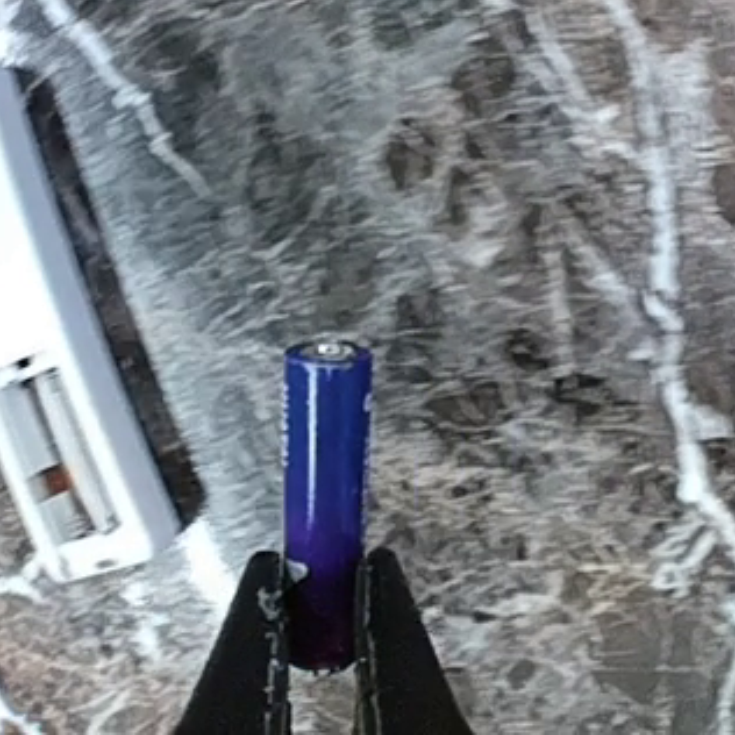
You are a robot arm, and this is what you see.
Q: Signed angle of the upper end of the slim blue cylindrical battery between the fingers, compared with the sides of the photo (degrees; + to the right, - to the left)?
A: 2
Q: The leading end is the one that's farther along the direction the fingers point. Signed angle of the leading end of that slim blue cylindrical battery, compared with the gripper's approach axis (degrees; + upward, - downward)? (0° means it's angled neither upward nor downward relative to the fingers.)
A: 67
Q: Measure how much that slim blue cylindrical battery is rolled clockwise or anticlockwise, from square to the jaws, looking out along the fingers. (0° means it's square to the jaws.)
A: Clockwise by 2°
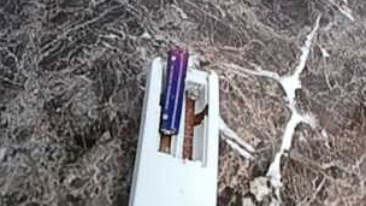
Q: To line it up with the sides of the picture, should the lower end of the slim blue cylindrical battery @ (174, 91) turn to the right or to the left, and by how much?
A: Turn it right by 7°
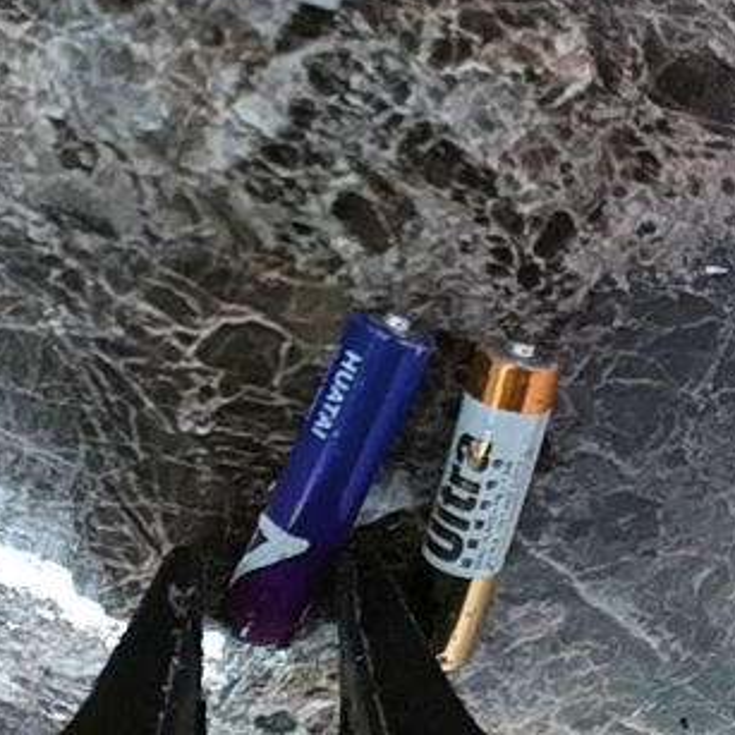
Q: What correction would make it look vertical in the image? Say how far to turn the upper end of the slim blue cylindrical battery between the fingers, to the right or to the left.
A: Turn it left by 27°
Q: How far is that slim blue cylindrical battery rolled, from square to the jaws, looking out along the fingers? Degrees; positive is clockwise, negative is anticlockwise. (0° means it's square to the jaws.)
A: 26
